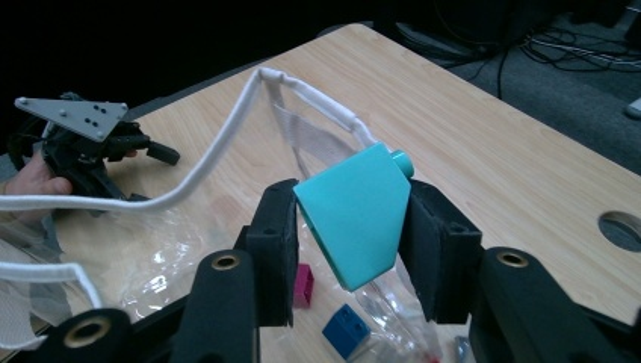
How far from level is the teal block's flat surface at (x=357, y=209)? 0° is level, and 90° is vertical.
24°
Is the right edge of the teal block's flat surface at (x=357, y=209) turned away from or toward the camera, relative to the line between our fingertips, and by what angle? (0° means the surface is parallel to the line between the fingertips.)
0°
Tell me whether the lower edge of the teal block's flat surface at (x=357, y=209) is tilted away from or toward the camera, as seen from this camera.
toward the camera
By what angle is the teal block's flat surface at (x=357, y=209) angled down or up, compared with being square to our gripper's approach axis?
up by 33°
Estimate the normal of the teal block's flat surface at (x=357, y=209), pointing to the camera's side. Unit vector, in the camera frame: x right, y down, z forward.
(0.02, -0.26, -0.97)
